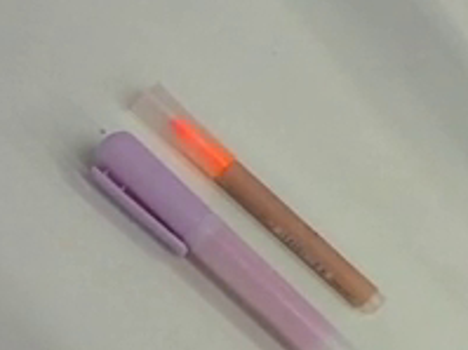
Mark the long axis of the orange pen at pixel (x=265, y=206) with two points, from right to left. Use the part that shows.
(x=377, y=306) and (x=141, y=95)
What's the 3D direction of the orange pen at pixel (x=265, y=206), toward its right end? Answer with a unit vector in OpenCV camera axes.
(0.72, 0.70, -0.01)
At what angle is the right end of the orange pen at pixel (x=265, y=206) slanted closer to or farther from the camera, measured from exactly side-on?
Farther from the camera by 2°.
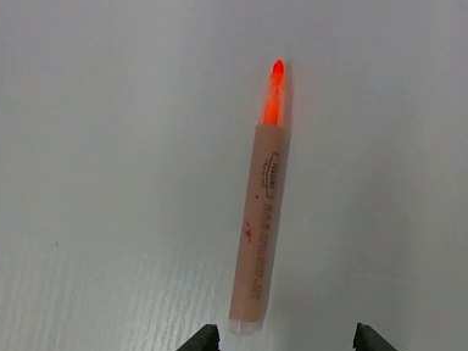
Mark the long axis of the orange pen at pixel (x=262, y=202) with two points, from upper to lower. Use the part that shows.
(x=281, y=60) and (x=244, y=335)
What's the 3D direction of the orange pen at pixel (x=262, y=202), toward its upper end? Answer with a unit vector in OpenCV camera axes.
(0.14, -0.98, 0.15)
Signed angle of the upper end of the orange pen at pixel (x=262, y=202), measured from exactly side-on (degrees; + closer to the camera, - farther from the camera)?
-7
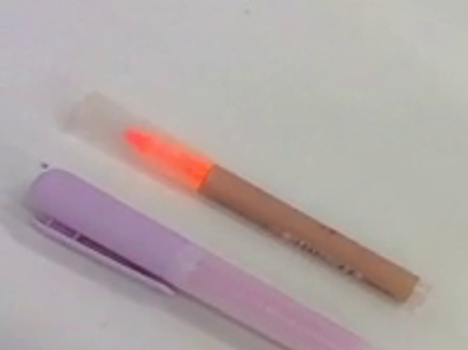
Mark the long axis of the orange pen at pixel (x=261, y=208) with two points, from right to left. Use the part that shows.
(x=416, y=292) and (x=76, y=108)
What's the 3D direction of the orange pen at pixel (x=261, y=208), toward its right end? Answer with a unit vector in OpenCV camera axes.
(0.86, 0.50, -0.11)
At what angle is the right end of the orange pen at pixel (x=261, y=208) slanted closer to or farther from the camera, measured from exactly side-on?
Closer to the camera by 5°.
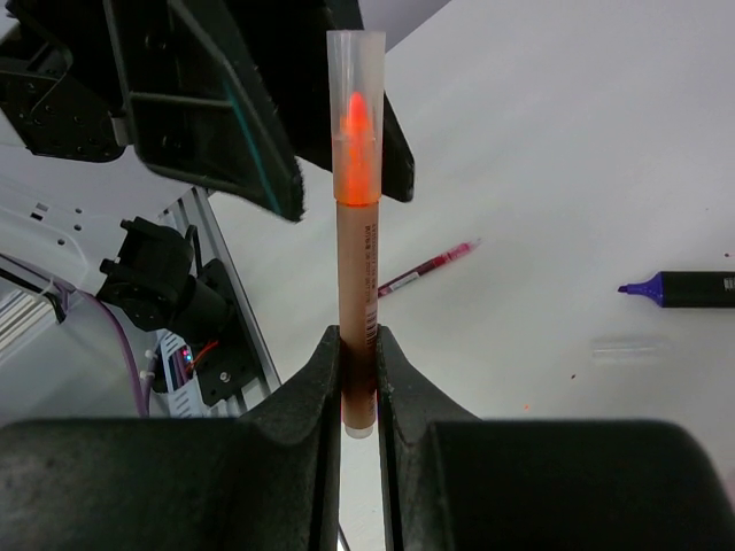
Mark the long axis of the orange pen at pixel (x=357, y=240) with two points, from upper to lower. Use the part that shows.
(x=356, y=31) and (x=359, y=436)
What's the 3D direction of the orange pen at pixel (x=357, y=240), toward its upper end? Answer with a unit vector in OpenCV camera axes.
(0.00, -0.92, -0.40)
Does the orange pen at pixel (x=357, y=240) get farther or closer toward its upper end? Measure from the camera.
Closer.
